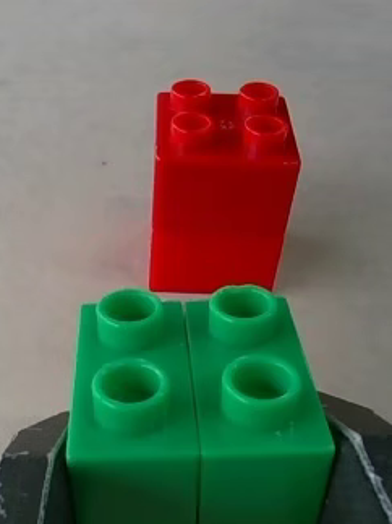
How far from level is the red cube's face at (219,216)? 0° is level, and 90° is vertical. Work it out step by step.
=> Normal (right, down, forward): x=-0.02, y=0.52, z=-0.85
Up: x=0.07, y=-0.78, z=-0.62
Result: 83 degrees
